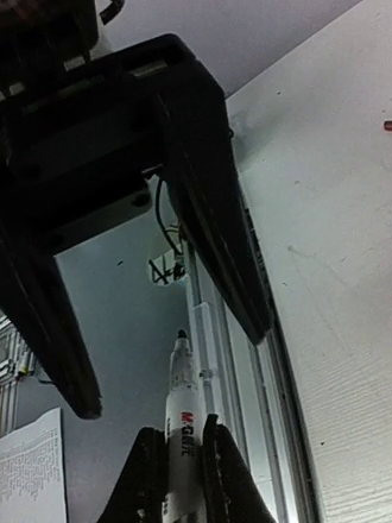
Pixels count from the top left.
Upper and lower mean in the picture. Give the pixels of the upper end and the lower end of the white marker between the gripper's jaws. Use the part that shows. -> (184, 331) and (185, 522)
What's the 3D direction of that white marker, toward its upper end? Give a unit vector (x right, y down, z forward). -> (-0.03, -0.43, 0.90)
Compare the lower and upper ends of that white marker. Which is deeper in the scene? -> upper
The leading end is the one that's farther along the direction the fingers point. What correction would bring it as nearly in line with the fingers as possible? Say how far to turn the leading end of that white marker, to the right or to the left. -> 0 degrees
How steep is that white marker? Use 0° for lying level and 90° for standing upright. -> 23 degrees
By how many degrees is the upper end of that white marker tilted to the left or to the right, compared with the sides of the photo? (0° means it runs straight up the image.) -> 0 degrees
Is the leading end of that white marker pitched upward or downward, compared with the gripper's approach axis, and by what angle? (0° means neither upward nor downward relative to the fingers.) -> down by 4 degrees
